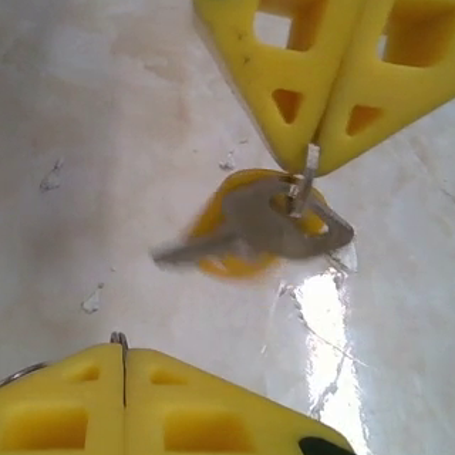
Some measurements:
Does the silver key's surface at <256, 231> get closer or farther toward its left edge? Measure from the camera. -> closer
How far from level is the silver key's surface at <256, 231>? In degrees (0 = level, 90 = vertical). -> 1 deg
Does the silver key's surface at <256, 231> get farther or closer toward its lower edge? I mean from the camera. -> closer
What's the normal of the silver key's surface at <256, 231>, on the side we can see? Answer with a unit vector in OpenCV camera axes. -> x=0.24, y=-0.46, z=-0.86
